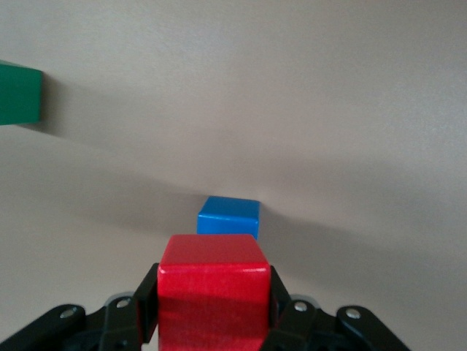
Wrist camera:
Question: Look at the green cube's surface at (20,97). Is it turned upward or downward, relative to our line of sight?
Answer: Downward

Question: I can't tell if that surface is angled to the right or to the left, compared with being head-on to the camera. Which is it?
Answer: To the right

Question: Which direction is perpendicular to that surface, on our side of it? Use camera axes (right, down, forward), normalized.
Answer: x=0.95, y=0.28, z=-0.11

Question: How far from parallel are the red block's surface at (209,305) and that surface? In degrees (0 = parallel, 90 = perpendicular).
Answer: 78°

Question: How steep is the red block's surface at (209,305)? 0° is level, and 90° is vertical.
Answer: 13°

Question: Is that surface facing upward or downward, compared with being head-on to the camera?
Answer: Downward

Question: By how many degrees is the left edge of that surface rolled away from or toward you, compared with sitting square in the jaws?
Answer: 4° toward me

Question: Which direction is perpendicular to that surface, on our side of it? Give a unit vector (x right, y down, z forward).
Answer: x=0.08, y=0.10, z=-0.99

